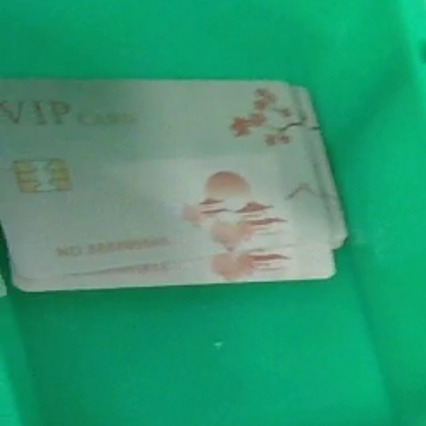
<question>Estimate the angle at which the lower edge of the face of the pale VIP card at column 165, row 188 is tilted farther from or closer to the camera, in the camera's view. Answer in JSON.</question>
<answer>{"direction": "closer", "degrees": 20}</answer>
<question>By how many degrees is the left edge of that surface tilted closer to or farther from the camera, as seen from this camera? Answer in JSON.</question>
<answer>{"direction": "closer", "degrees": 6}</answer>
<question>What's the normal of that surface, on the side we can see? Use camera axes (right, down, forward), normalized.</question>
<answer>[0.15, -0.31, -0.94]</answer>
